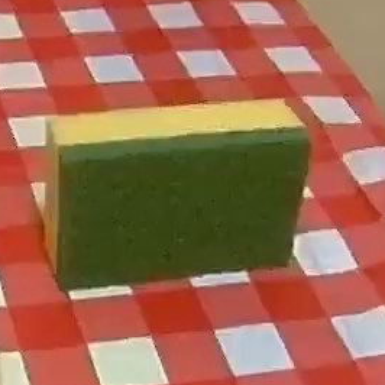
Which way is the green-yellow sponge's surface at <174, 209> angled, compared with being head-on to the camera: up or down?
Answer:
Down.
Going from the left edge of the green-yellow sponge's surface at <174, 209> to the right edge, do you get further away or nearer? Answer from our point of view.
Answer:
Further away.
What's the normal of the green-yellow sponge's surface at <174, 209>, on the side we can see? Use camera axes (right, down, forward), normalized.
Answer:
(0.33, 0.53, -0.78)
